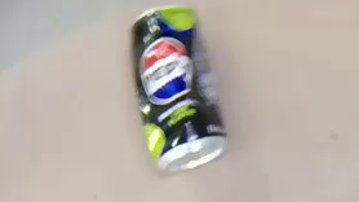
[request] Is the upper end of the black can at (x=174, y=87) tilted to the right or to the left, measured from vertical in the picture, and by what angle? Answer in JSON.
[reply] {"direction": "left", "degrees": 13}
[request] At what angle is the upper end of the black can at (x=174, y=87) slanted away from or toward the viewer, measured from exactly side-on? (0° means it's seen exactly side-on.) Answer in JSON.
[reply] {"direction": "away", "degrees": 20}
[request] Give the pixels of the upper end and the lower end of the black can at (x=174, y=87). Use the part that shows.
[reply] (x=158, y=7) and (x=194, y=167)
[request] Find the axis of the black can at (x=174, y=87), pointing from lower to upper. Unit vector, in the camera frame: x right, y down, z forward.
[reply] [-0.25, -0.92, 0.31]
